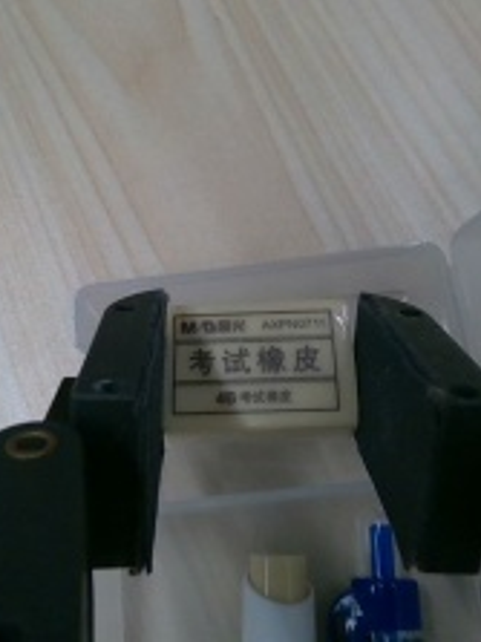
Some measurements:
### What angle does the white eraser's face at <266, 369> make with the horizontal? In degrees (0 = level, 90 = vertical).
9 degrees

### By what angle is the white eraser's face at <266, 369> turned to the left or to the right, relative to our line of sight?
2 degrees right

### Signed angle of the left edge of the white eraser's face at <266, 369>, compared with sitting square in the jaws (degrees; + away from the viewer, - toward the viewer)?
4

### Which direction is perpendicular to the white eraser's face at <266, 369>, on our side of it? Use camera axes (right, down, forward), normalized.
x=0.00, y=-0.16, z=-0.99

